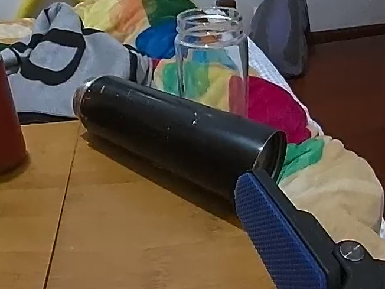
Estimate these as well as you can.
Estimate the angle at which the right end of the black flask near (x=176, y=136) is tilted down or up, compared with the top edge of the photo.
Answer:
Down by 22°
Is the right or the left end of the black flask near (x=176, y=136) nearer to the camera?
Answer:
The right end
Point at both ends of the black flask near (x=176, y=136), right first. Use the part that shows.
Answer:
(x=278, y=176) and (x=74, y=93)
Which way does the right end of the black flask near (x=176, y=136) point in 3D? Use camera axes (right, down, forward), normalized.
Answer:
[0.78, 0.32, -0.53]
